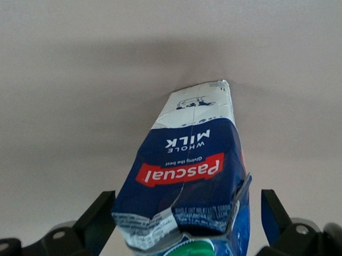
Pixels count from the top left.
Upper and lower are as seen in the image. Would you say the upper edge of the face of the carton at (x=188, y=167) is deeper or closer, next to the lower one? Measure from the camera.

deeper

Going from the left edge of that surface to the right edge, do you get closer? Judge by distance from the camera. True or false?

true

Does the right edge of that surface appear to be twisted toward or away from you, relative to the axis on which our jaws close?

toward

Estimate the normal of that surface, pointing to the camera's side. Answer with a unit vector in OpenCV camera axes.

x=-0.24, y=-0.86, z=-0.45

